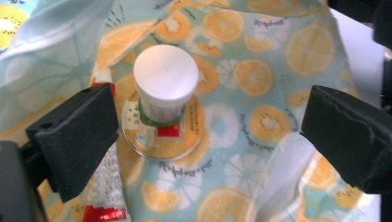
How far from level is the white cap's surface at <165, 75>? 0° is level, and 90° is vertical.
5 deg
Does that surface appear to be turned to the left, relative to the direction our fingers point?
no
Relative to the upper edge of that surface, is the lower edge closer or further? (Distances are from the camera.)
closer
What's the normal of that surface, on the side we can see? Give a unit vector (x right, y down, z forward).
(0.13, -0.33, -0.93)
